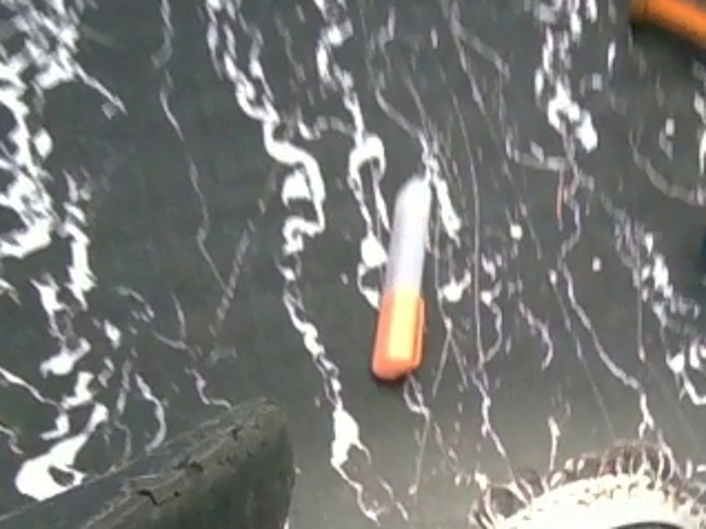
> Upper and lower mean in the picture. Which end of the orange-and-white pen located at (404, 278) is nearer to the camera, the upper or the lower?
Lower.
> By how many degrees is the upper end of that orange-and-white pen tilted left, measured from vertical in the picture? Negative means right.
-5
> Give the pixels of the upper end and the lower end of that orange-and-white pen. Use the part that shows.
(414, 175) and (395, 380)
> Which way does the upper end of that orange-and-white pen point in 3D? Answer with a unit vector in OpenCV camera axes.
(0.10, -0.77, 0.63)
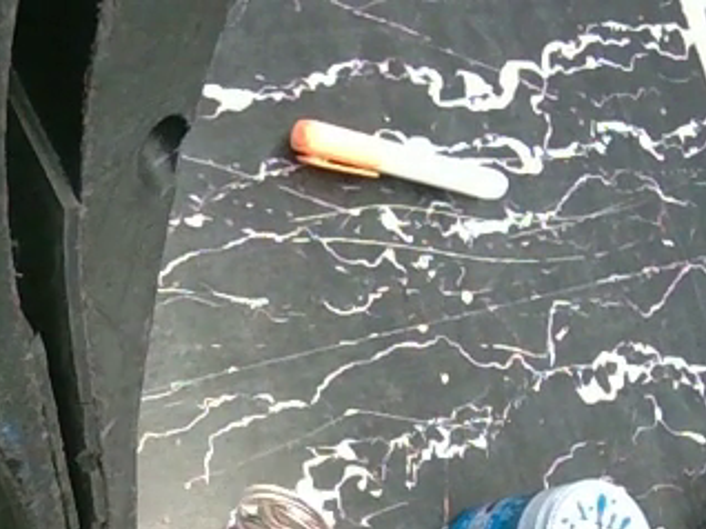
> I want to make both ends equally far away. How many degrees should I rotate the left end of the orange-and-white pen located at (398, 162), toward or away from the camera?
Turn it 35 deg away from the camera.
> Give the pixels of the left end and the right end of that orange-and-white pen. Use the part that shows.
(290, 138) and (508, 186)
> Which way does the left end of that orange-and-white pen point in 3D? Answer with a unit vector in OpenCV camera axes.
(-0.82, -0.14, -0.55)
